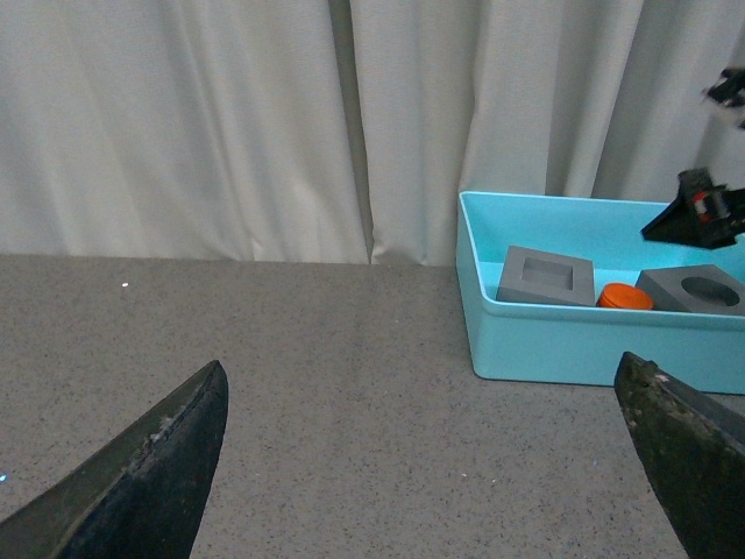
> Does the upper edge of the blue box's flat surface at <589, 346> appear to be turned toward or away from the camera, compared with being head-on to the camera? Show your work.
Normal (right, down, forward): [-0.07, 0.64, -0.77]
Result: Toward
